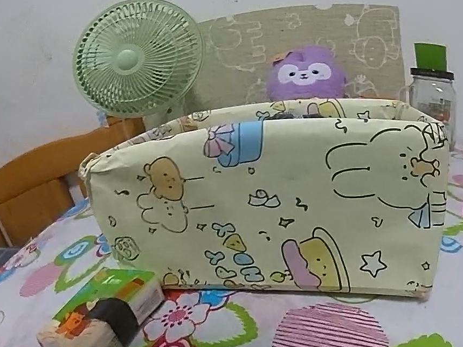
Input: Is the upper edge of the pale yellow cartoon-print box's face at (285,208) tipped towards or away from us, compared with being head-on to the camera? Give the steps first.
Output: Normal (right, down, forward): (-0.28, 0.33, -0.90)
Result: towards us
